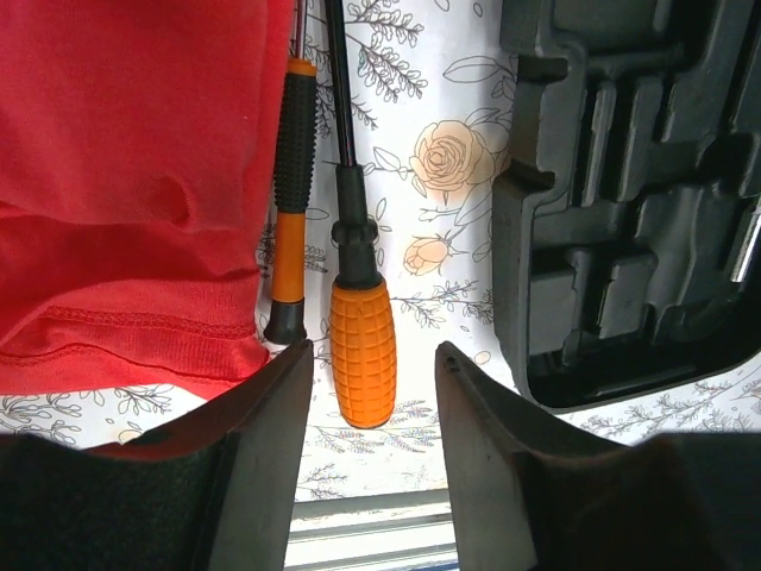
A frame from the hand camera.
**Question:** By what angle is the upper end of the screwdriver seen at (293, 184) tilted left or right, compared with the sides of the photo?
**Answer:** 3 degrees right

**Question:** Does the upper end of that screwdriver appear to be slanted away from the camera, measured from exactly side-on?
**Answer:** no

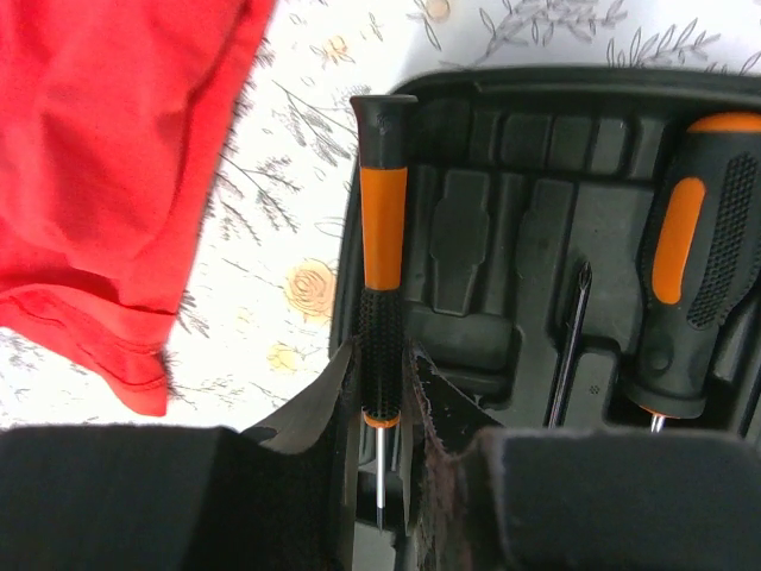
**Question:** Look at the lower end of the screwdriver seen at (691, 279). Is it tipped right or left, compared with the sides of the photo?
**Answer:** left

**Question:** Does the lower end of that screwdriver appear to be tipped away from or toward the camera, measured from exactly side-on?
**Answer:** away

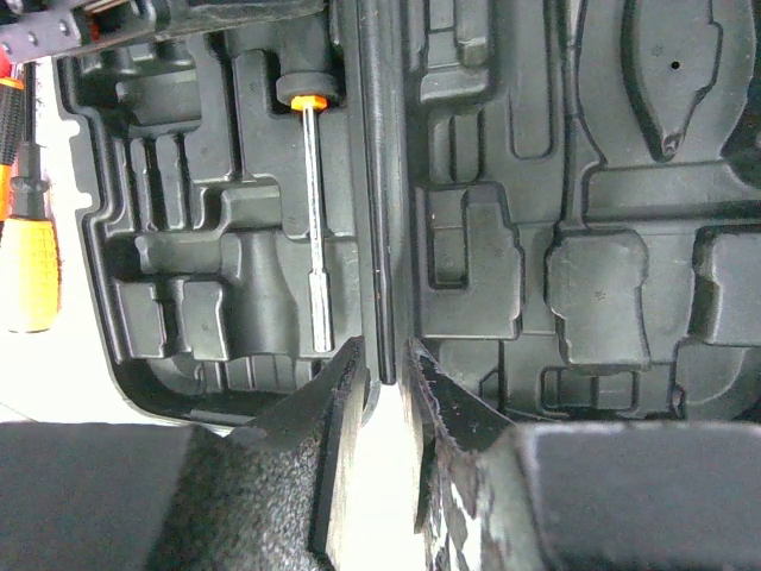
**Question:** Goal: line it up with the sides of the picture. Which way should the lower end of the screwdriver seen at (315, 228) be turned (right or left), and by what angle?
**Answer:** turn it 3 degrees left

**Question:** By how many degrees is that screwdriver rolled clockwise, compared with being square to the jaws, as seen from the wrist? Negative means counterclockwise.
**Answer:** -2

